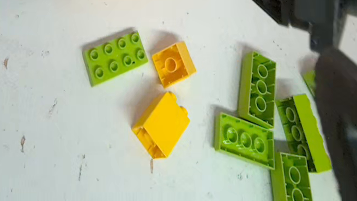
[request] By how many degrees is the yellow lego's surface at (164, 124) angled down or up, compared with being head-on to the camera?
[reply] 5 degrees up
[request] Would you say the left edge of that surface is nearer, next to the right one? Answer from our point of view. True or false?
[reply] true
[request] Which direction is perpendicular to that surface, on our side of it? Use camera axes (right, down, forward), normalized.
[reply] (0.45, -0.12, -0.88)
